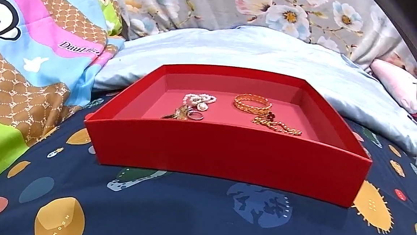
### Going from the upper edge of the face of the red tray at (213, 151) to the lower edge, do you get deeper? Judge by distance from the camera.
Yes

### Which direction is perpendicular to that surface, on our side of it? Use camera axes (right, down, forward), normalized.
(-0.14, 0.42, -0.90)

